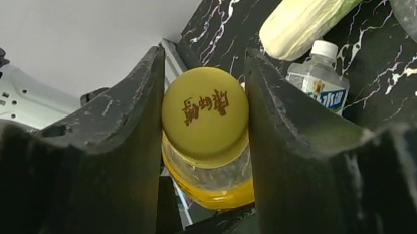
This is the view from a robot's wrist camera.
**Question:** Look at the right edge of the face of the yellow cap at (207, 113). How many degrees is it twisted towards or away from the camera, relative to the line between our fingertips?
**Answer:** away from the camera by 2°

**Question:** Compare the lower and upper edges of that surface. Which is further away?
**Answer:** the upper edge

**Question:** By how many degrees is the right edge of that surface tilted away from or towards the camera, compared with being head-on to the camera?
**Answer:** away from the camera by 1°

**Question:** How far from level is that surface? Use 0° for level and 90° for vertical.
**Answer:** 50°

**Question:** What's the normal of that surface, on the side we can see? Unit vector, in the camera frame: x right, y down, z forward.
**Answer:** x=0.01, y=-0.16, z=-0.99

